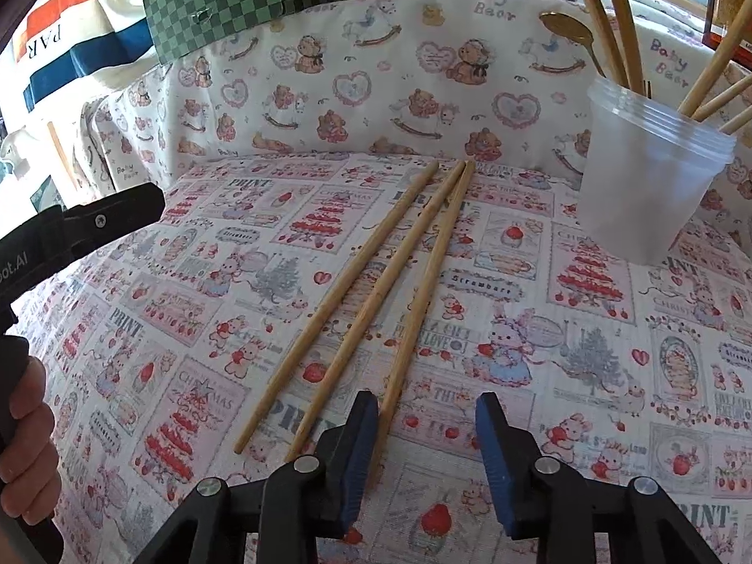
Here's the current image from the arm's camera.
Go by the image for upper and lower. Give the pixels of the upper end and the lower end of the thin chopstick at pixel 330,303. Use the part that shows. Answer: 438,161 and 236,453
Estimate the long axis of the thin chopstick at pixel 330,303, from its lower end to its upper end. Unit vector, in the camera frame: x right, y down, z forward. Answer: [0.46, -0.70, 0.54]
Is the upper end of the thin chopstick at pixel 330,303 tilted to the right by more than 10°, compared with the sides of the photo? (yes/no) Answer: yes
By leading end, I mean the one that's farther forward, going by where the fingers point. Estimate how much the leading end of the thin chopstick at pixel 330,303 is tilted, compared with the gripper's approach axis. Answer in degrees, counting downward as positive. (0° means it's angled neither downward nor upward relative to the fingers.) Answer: -40
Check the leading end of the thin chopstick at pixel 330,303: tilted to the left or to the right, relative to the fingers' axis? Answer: to the right
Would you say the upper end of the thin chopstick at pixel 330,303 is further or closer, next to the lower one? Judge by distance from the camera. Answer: further
